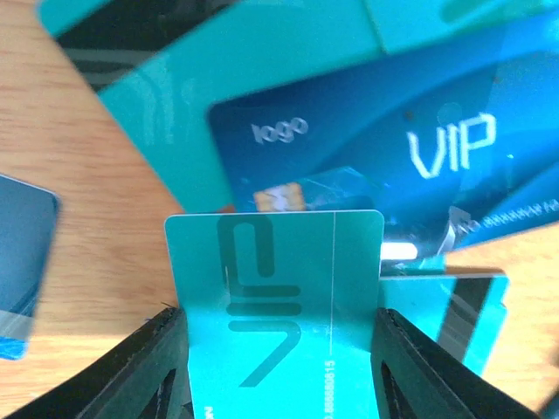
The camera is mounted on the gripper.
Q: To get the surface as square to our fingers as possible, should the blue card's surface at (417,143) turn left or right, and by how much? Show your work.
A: Normal (right, down, forward): (0.10, 0.38, -0.92)
Fingers: (0.01, -0.44, 0.90)
Result: turn it 6° left
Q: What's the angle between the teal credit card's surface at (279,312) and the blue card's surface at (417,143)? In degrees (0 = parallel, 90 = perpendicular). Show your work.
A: Normal (right, down, forward): (0.02, 0.33, -0.94)
Other normal: (0.10, 0.38, -0.92)
Result: 6°
